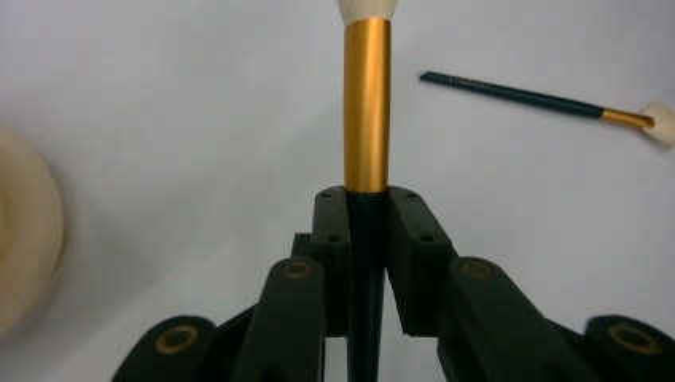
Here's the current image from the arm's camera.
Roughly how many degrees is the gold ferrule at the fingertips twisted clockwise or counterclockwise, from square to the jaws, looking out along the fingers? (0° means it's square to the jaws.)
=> 1° counterclockwise
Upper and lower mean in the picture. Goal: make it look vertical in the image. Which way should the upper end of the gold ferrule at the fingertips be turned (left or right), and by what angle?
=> 0°
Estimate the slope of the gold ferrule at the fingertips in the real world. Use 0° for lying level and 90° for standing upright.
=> 18°
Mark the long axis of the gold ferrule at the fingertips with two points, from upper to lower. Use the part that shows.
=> (365, 18) and (366, 191)
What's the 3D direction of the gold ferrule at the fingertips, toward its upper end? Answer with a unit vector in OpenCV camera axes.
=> x=-0.02, y=-0.99, z=-0.17
